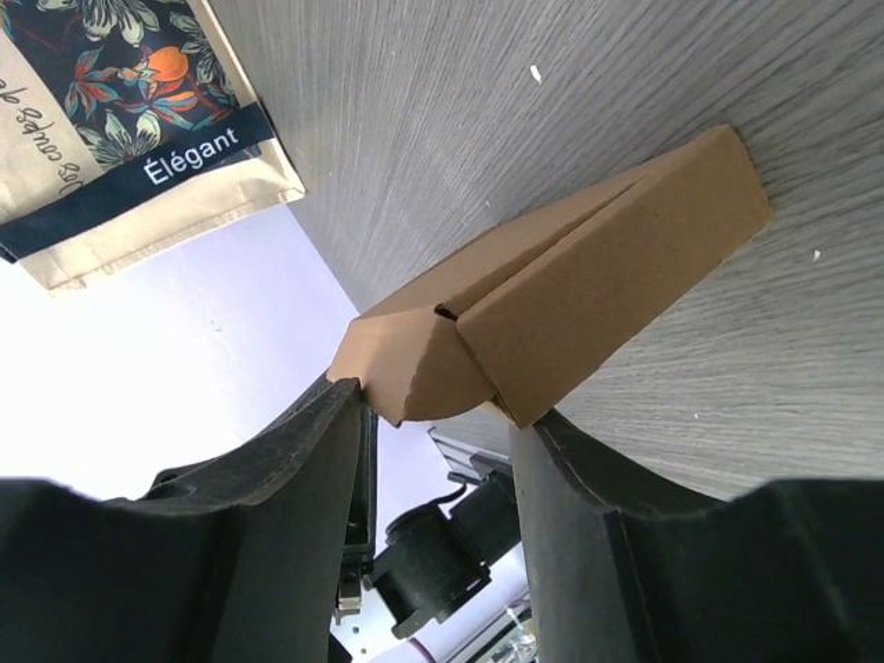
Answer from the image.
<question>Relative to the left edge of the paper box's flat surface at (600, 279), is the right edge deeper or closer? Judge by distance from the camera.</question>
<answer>Deeper.</answer>
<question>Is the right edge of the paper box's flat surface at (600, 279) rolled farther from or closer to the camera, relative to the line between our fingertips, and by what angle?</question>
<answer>13 deg farther from the camera.</answer>
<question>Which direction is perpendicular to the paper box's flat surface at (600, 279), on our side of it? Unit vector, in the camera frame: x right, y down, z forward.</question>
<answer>(0.23, 0.05, -0.97)</answer>
